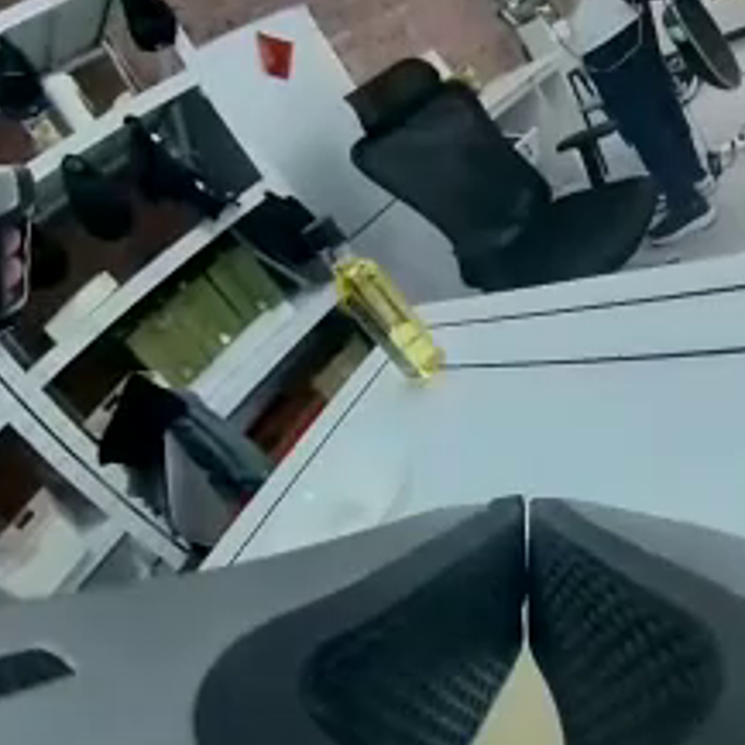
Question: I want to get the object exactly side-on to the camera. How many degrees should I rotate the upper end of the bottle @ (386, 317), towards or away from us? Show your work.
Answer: Ends: upper (340, 260); lower (434, 373)
Axis, lower to upper (right, down, forward): (-0.63, -0.71, -0.32)
Result: Turn it 15 degrees away from us.

